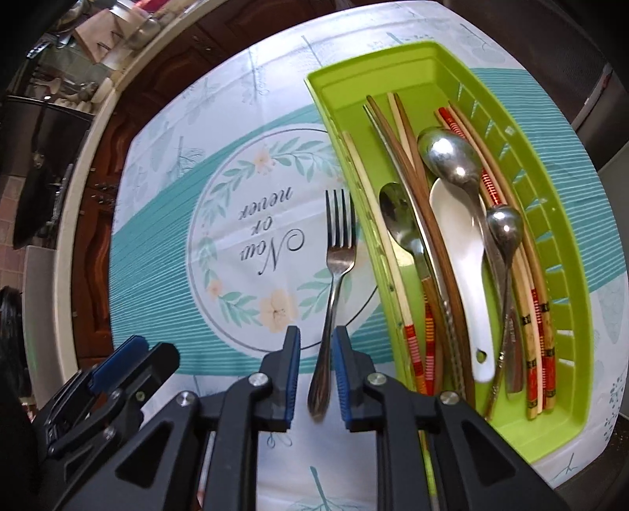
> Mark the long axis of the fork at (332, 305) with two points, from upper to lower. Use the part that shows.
(348, 190) and (313, 418)
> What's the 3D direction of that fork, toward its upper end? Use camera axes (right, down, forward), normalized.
x=0.15, y=-0.98, z=0.14
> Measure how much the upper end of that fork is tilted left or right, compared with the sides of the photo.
right by 9 degrees
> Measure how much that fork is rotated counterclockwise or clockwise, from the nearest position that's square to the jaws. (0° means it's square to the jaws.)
clockwise by 9 degrees
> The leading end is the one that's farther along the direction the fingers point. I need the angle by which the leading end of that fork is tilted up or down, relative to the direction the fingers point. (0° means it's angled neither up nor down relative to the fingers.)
up by 71 degrees
